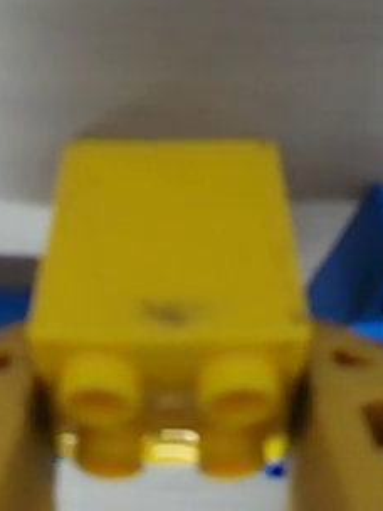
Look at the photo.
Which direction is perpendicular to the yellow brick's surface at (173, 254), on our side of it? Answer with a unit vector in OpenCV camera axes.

(0.02, -0.72, -0.70)

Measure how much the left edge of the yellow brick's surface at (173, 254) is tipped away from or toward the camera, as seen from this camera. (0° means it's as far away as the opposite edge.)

Toward the camera by 1°.

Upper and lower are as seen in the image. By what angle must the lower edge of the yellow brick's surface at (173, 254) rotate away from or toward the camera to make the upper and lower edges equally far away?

Turn it away from the camera by 46°.

